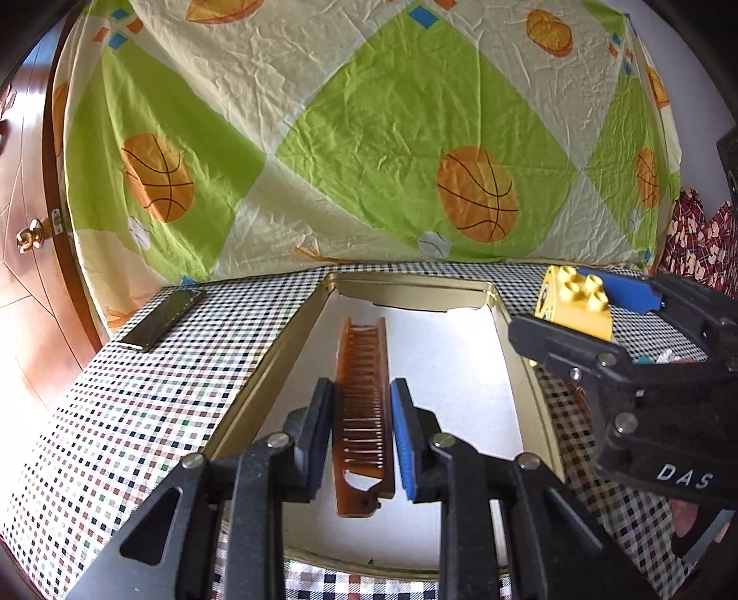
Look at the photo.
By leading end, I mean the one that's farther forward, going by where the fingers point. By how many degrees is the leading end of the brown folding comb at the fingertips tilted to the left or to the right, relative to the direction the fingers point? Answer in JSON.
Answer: {"direction": "none", "degrees": 0}
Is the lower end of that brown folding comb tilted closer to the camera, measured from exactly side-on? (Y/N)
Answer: Y
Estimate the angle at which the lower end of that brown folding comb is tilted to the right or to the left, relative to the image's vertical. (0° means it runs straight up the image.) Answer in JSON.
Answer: {"direction": "right", "degrees": 1}
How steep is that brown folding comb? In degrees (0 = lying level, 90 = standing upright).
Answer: 15 deg
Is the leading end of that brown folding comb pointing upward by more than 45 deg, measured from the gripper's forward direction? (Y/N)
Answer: N
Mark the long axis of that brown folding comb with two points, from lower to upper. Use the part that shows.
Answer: [364, 517] and [361, 317]
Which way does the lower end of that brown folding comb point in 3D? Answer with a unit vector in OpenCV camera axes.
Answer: (0.03, 0.67, -0.74)
